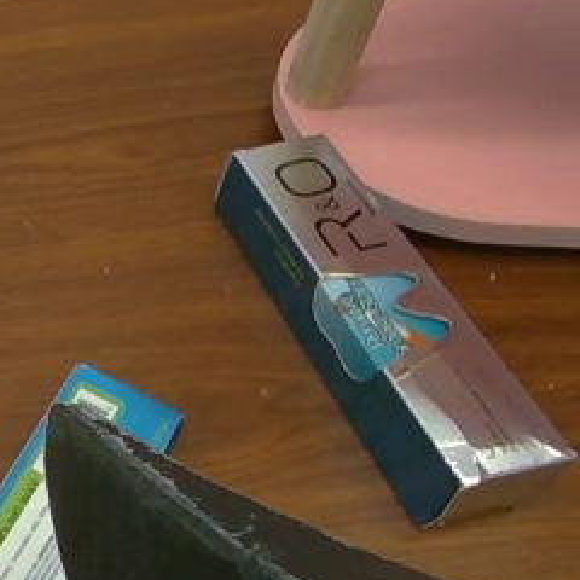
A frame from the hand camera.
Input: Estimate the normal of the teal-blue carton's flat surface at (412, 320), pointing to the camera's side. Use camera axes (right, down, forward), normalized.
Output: (0.22, -0.60, -0.77)
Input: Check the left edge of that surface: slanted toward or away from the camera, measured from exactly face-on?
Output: Toward the camera
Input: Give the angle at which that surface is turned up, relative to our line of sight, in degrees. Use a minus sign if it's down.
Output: 37
